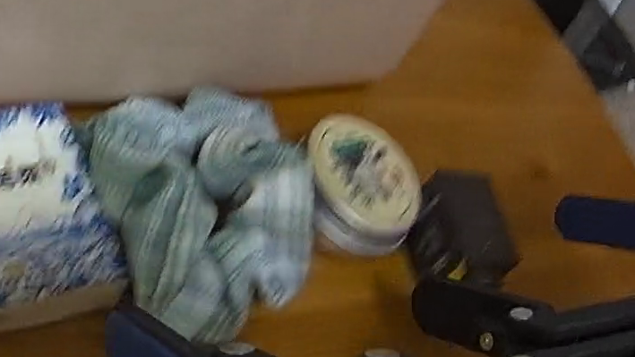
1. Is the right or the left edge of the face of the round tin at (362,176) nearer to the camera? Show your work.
Normal (right, down, forward): [0.50, -0.58, -0.64]
Result: left
